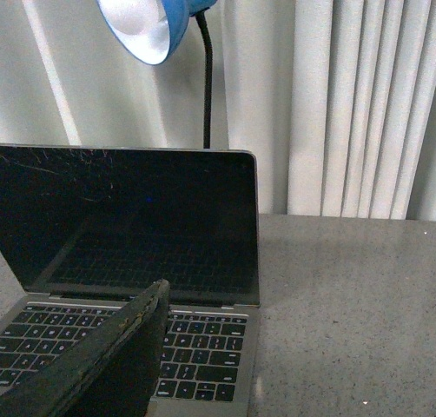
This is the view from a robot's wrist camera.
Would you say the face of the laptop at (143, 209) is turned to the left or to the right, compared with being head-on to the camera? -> left
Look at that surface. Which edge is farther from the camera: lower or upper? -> lower
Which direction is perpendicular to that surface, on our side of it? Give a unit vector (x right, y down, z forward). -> [-0.20, 0.59, -0.78]
